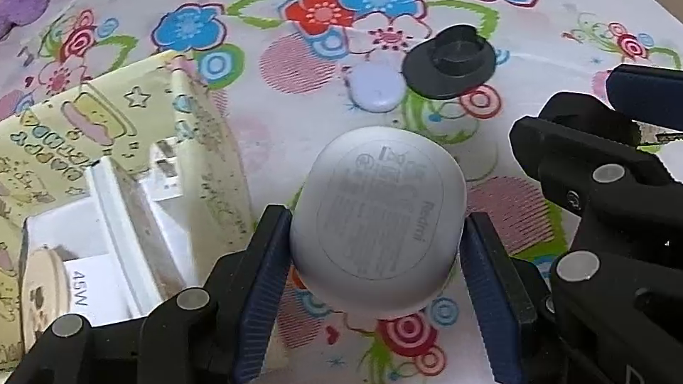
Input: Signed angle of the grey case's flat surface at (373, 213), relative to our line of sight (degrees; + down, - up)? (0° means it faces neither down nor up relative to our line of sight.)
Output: -15
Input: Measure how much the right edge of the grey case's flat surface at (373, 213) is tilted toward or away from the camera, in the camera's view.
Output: 0 degrees
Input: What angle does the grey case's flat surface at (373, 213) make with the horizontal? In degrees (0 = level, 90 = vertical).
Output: 9 degrees
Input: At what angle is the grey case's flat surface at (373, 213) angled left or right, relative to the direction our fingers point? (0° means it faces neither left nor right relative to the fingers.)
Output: 1 degree left
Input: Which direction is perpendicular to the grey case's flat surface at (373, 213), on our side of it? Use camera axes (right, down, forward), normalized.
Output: [-0.06, -0.30, -0.95]
